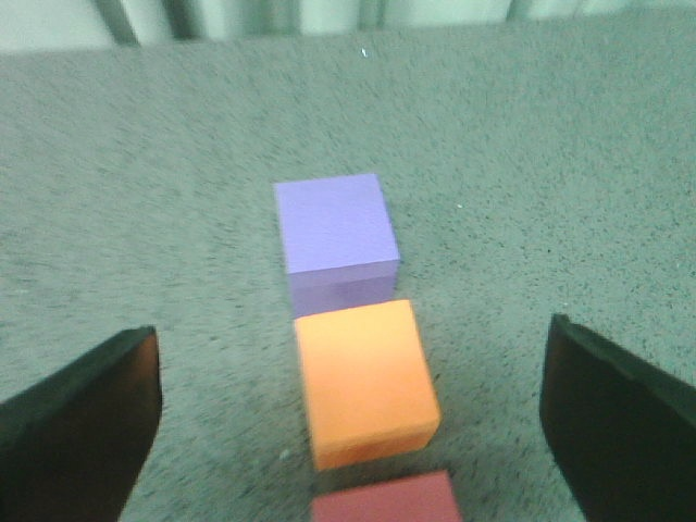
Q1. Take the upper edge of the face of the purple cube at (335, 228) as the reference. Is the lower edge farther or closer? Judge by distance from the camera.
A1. closer

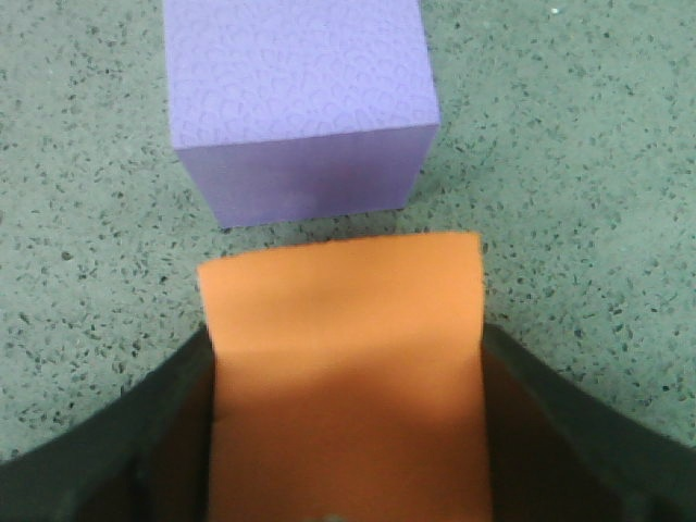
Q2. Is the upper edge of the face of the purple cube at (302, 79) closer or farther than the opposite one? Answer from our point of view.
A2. farther

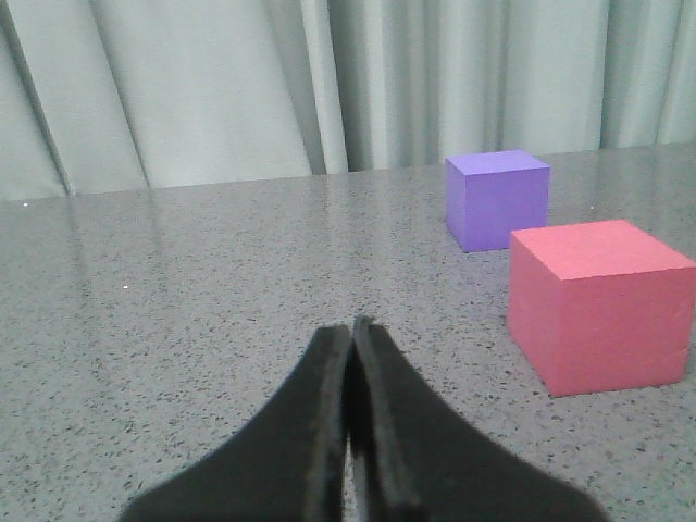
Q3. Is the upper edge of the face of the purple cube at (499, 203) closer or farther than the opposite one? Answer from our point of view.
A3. closer

